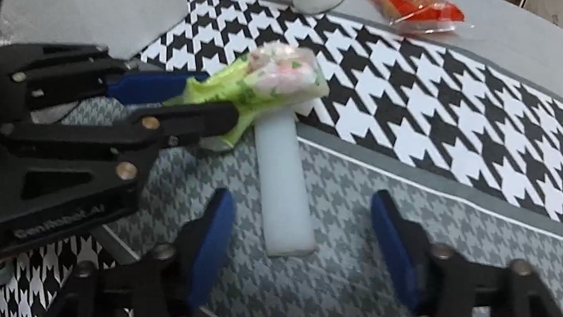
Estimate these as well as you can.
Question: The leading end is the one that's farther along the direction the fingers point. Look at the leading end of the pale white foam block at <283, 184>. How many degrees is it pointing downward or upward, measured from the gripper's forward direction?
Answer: 38° up

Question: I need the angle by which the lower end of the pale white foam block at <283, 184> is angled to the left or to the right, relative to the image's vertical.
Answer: 9° right

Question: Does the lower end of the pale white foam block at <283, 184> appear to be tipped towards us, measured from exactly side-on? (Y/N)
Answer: Y

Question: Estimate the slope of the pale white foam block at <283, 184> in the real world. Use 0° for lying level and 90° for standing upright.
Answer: 2°

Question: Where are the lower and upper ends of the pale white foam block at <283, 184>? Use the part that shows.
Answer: <295, 256> and <272, 111>

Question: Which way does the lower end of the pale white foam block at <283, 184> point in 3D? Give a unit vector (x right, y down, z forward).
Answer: [0.13, 0.86, -0.49]

